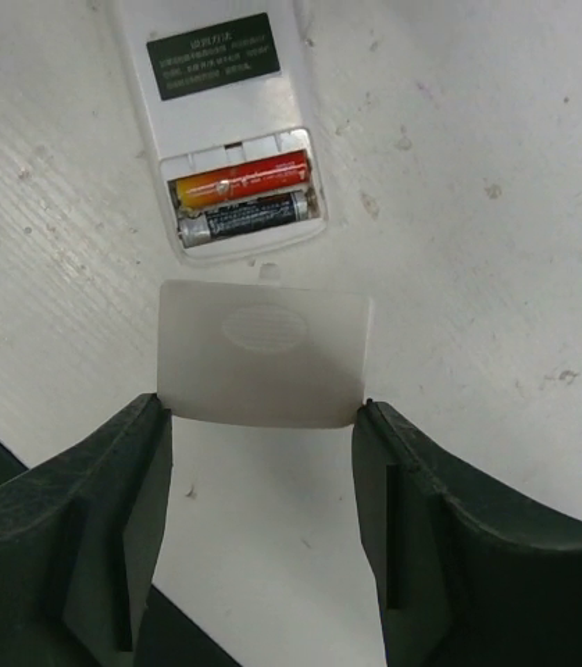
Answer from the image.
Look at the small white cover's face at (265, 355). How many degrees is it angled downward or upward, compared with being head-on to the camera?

23° downward

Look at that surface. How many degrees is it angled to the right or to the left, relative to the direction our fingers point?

2° to the right

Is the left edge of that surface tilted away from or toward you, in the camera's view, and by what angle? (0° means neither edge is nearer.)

1° toward me

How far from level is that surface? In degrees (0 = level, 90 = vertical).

8°

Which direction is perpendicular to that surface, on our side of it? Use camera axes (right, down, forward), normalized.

[0.06, 0.35, -0.93]

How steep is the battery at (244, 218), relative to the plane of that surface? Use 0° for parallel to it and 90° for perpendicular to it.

7°

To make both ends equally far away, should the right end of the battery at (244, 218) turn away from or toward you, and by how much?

turn it 4° toward me

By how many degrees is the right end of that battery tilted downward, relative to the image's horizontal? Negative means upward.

-14

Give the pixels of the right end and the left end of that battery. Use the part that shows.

(310, 202) and (178, 234)

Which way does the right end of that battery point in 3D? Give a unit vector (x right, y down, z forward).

[0.96, -0.25, 0.09]

